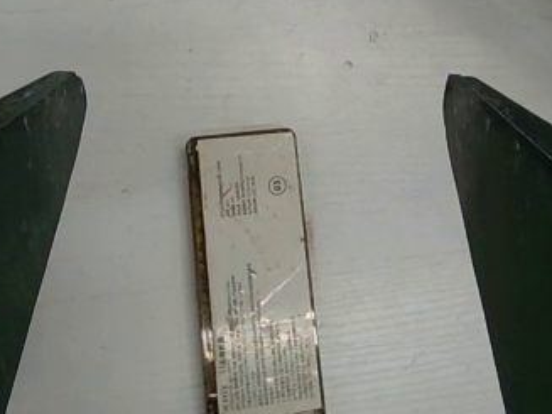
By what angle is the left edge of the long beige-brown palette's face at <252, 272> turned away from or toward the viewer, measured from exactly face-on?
Toward by 8 degrees.
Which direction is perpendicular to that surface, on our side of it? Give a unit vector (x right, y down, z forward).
(0.17, 0.05, -0.98)
